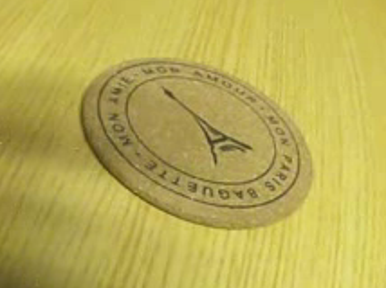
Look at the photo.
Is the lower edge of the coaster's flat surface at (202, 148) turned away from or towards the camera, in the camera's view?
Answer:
towards
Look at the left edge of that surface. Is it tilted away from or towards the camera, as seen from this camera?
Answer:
towards
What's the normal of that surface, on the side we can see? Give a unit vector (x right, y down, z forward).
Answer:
[0.32, -0.66, -0.68]
